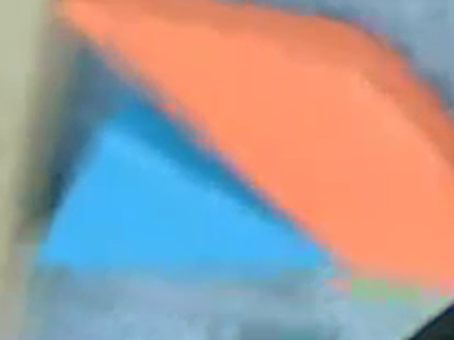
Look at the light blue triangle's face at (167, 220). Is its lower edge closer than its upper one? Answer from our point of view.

no

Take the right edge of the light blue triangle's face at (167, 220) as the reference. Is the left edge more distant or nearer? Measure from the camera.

more distant

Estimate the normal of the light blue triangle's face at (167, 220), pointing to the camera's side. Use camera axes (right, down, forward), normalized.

[-0.41, 0.63, -0.66]

